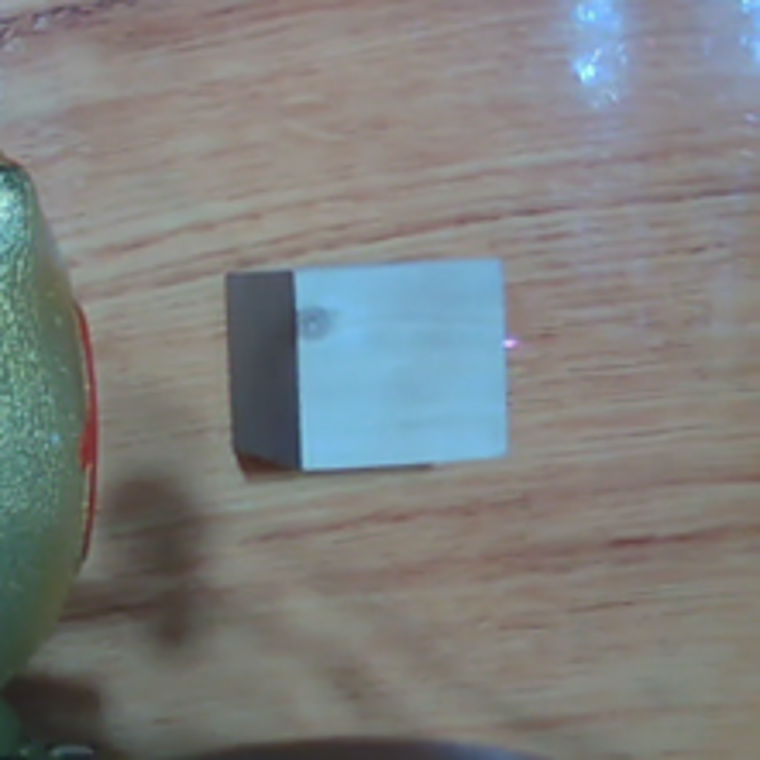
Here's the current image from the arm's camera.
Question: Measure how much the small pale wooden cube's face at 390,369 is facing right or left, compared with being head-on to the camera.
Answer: 25° right

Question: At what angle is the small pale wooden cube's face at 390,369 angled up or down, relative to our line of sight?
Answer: 3° down

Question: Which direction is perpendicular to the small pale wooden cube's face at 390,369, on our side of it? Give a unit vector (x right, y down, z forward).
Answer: x=0.42, y=0.06, z=-0.91

